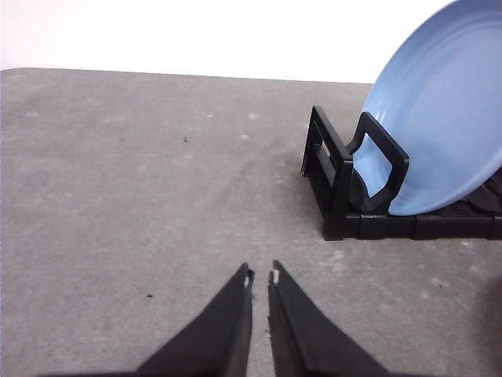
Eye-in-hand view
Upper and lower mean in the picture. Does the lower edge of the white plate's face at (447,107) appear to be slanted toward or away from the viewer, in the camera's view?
toward the viewer

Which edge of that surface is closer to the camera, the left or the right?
the right edge

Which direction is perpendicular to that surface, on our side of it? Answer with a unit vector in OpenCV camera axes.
(-0.94, -0.29, -0.20)

